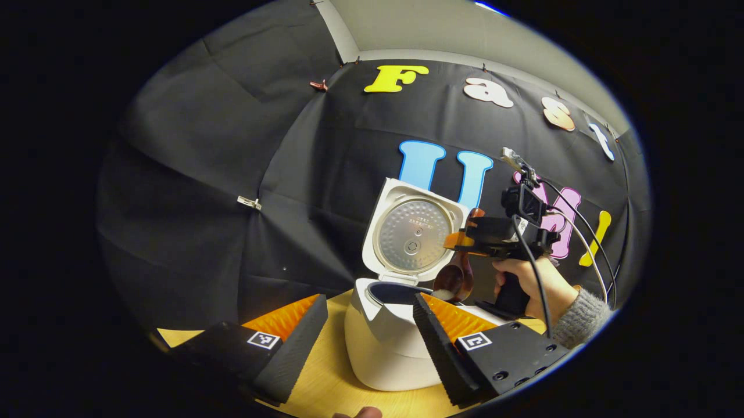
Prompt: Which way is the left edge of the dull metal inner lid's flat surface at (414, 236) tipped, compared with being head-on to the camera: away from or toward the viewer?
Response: Toward.

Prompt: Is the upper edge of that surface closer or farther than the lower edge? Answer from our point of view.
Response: Closer.

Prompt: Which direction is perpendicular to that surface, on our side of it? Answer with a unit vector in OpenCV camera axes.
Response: (0.10, 0.10, -0.99)

